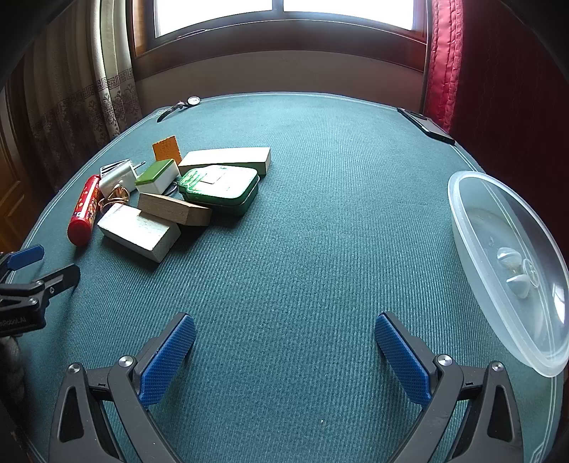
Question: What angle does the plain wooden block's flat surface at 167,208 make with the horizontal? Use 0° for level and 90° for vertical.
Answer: 48 deg

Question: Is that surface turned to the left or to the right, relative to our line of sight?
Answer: left

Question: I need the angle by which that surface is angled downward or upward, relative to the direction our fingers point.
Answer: 6 deg up

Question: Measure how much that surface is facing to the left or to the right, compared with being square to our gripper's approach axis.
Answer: 16 deg left

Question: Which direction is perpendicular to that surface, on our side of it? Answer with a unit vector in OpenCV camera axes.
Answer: [-0.28, 0.07, -0.96]

